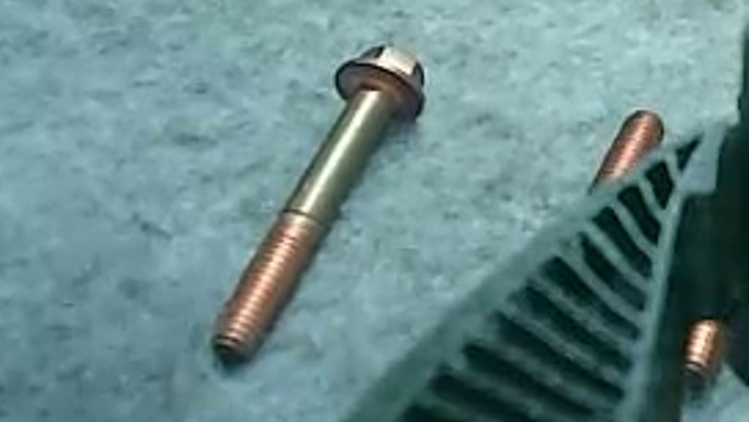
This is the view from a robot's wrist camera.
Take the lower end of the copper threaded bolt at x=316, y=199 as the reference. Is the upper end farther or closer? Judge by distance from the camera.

Farther

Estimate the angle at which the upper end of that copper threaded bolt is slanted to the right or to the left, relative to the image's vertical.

To the right by 30 degrees

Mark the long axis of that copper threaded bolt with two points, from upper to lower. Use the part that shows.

x=403, y=51 and x=221, y=361

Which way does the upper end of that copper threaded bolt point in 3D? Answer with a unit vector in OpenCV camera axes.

[0.38, -0.79, 0.49]

